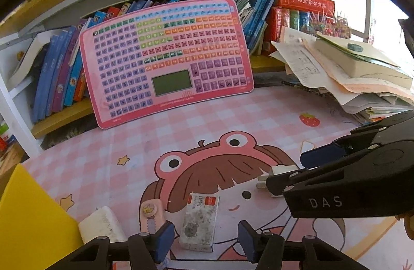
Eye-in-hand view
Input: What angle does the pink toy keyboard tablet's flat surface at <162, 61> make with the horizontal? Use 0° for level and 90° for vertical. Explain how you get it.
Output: Normal (right, down, forward): [0.21, 0.19, -0.96]
Up: [-0.10, -0.79, -0.61]
Result: 66 degrees.
